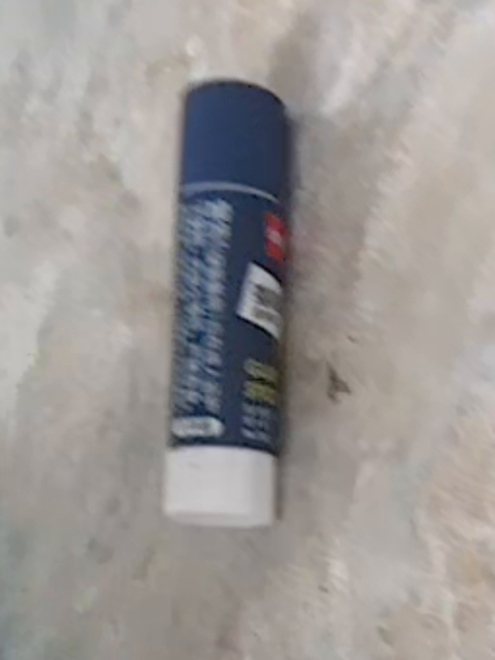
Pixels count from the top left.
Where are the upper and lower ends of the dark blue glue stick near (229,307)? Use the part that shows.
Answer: (232,81) and (225,526)
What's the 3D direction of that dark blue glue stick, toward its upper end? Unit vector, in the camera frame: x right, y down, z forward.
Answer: (0.03, -0.97, 0.25)
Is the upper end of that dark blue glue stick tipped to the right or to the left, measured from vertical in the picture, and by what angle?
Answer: Right by 1°.
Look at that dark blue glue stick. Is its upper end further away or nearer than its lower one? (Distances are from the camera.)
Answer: Further away.
